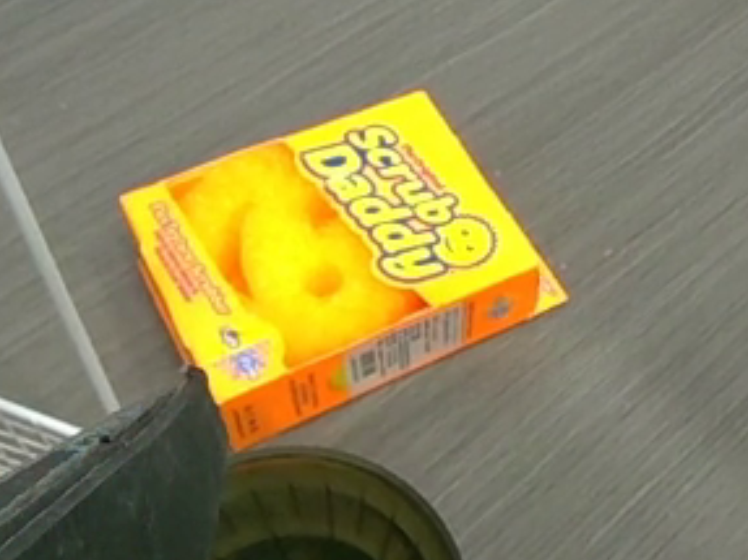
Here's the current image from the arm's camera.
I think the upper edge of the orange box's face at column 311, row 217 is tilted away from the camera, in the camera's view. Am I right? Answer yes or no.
Yes
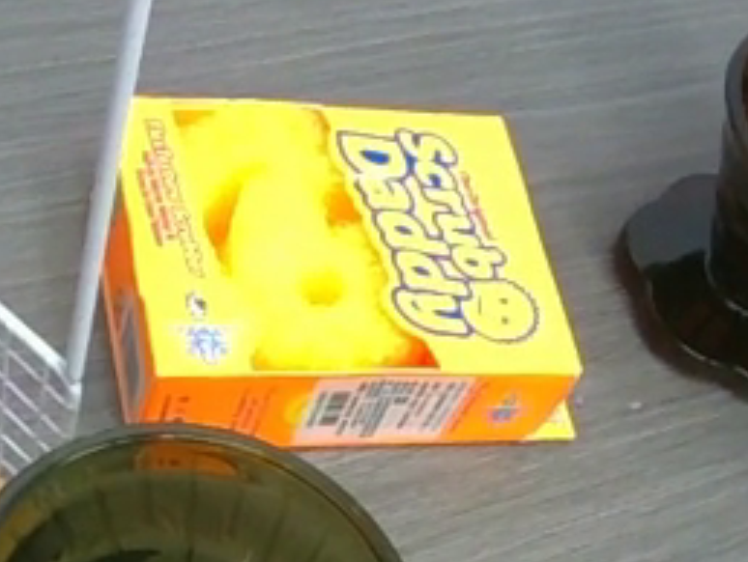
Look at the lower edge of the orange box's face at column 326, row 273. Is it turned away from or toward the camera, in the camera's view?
Toward the camera
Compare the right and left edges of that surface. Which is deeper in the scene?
The right edge
